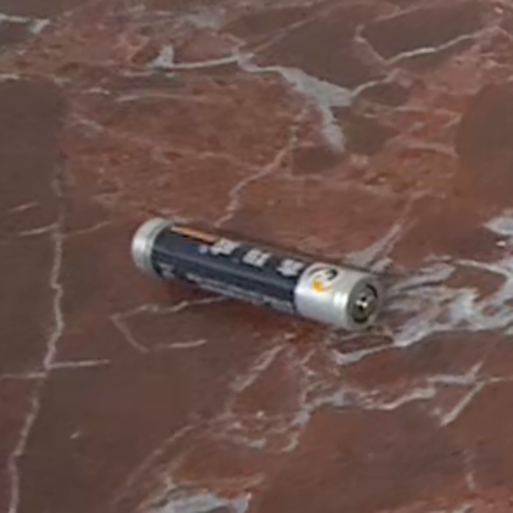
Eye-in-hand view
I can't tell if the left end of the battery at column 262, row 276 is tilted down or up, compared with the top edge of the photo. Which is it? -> up
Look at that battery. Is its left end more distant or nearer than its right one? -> more distant
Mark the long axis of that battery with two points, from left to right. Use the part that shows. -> column 133, row 240 and column 380, row 308
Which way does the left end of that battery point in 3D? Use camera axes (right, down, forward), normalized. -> (-0.76, -0.22, 0.61)
